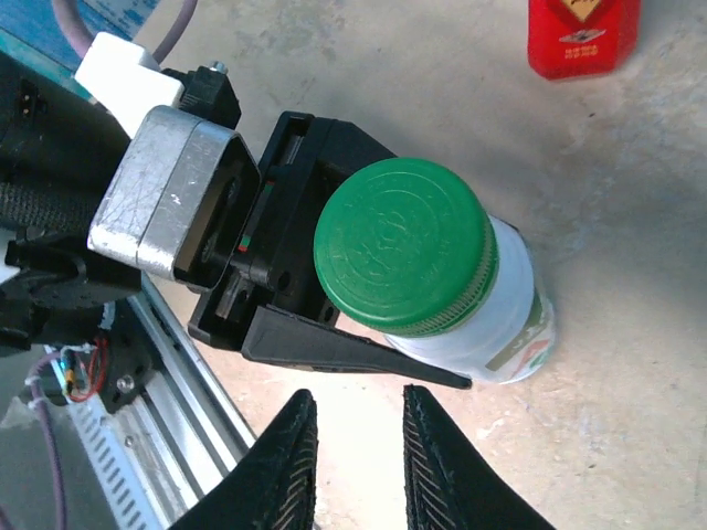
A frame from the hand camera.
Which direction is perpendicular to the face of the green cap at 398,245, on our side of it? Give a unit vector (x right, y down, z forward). [-0.30, -0.19, -0.93]
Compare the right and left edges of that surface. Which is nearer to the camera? Right.
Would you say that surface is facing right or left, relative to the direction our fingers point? Left.
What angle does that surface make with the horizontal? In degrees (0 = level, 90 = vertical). 7°.
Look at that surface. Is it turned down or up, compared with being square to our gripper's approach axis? Up.
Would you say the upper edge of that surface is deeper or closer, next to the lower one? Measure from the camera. Deeper.
